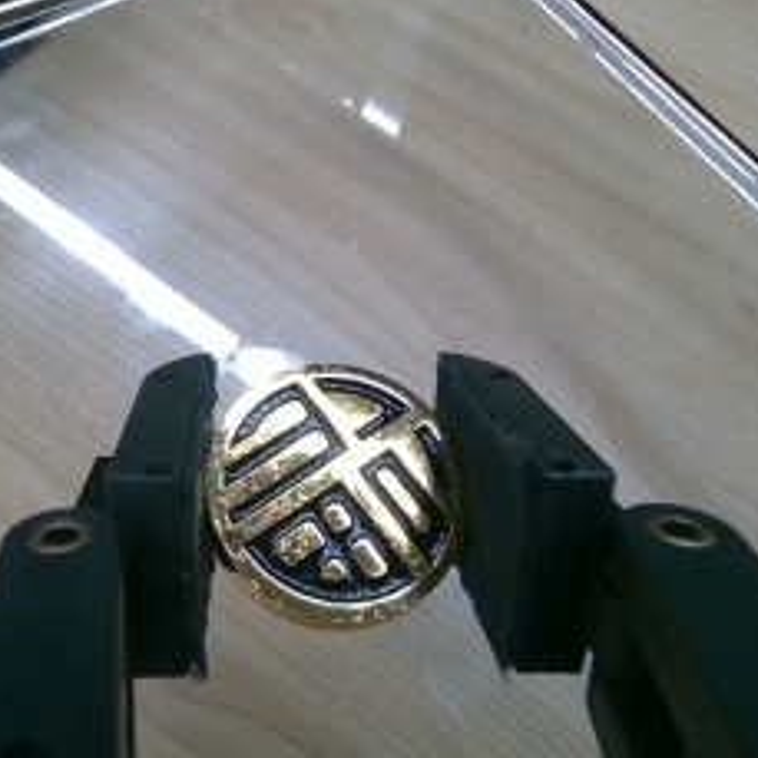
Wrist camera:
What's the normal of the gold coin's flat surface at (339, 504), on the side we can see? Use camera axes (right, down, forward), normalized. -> x=0.14, y=-0.41, z=-0.90
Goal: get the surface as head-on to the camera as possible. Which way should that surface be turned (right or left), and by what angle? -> Turn it 5 degrees left
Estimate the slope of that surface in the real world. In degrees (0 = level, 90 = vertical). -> 5 degrees
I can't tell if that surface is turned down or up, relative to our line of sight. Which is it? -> Up
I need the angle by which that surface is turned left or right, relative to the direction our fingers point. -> 1 degree left
